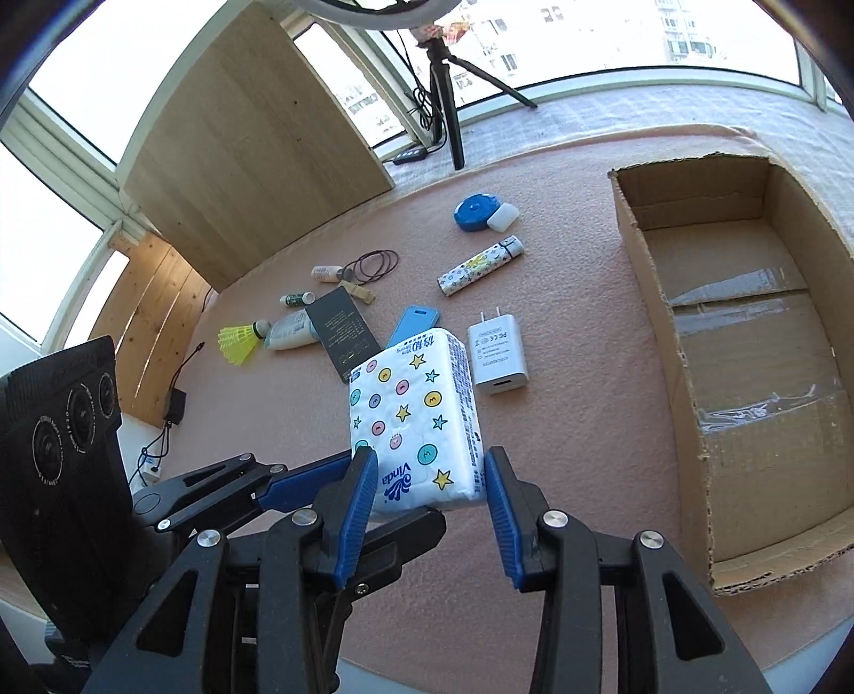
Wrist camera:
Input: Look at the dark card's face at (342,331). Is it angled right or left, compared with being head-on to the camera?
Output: Left.
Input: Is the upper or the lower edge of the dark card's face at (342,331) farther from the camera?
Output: Upper.
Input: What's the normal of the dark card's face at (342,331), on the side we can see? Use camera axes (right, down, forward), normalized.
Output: [-0.24, -0.23, -0.94]
